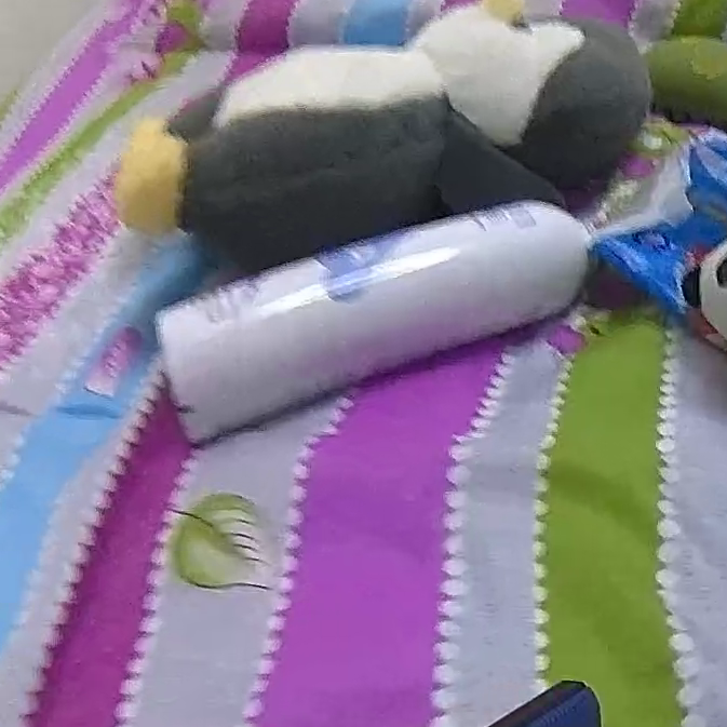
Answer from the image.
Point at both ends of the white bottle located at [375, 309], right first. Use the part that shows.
[592, 242] and [168, 393]
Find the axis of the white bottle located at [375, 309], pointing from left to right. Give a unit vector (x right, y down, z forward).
(0.93, -0.32, 0.20)
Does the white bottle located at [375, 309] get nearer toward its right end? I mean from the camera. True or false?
false
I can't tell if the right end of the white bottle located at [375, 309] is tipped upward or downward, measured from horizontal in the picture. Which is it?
upward
